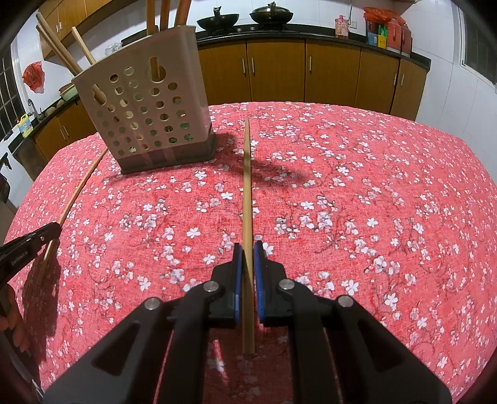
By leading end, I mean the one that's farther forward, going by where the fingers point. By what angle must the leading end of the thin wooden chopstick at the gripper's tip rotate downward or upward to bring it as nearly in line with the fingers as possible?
turn it 35 degrees downward
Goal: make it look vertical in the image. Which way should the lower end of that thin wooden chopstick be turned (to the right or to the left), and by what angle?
0 degrees
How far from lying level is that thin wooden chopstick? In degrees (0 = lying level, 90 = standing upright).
1 degree
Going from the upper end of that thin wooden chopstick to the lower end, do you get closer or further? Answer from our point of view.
closer
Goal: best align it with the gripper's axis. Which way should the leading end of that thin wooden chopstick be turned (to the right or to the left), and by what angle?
turn it 1 degree to the right
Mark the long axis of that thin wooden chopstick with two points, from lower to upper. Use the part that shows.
[248, 353] and [246, 117]
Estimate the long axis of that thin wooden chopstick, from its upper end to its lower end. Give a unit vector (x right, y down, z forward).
[0.01, 0.76, -0.65]
